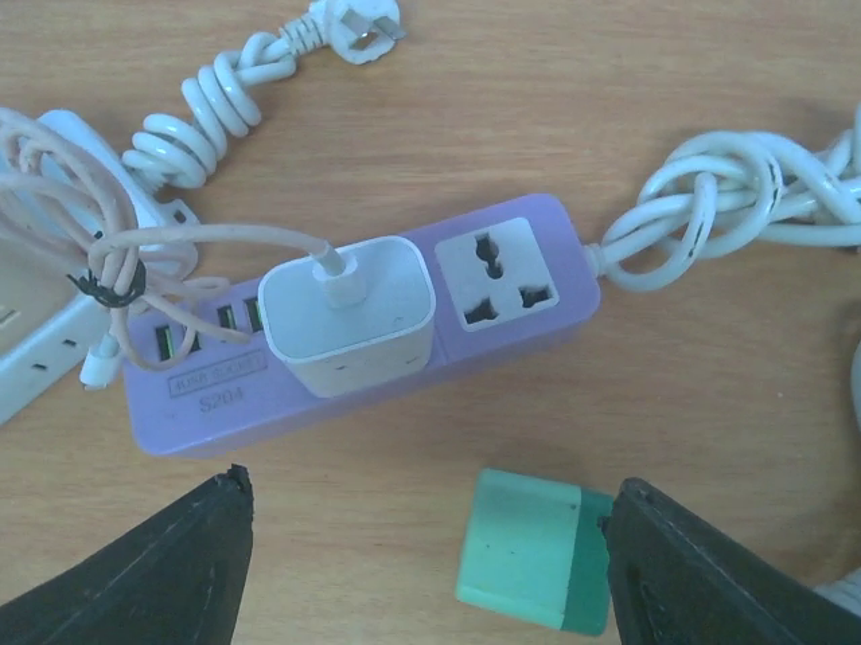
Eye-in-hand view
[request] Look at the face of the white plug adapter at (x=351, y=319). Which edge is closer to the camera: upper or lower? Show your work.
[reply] Normal (right, down, forward): x=0.01, y=-0.28, z=-0.96
Result: The lower edge.
